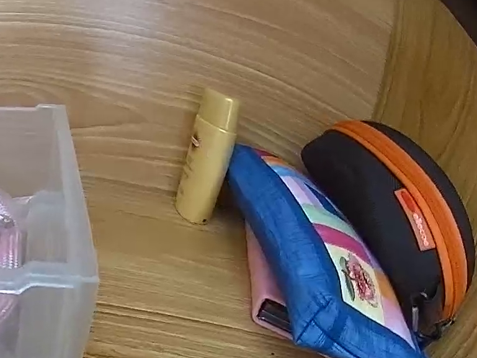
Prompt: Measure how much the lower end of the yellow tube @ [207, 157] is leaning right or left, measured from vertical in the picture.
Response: 12° left

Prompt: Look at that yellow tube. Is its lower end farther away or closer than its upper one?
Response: farther away

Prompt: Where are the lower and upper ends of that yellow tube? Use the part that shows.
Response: [191, 223] and [219, 91]

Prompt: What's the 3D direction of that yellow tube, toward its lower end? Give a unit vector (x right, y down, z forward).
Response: [-0.31, 0.91, 0.28]

